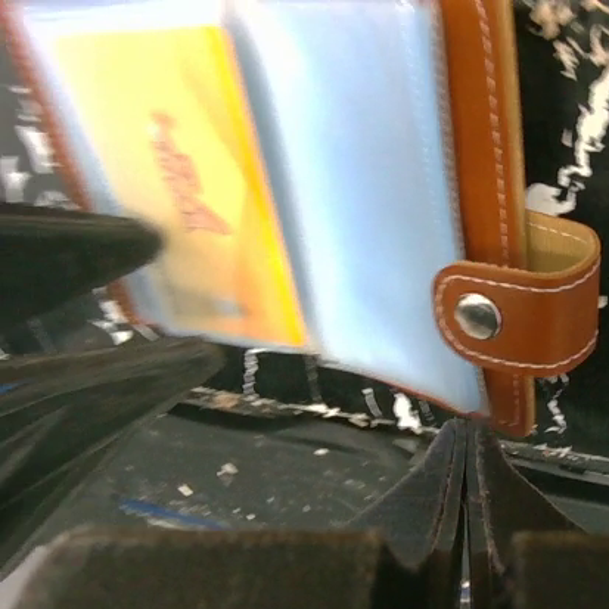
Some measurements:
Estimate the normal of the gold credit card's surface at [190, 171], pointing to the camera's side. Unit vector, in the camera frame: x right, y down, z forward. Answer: x=-0.53, y=0.46, z=-0.71
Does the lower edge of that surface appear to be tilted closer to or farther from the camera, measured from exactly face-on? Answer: Farther.
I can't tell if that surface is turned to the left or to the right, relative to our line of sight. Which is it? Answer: Left.
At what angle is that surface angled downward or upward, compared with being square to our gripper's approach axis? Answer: 16 degrees up.
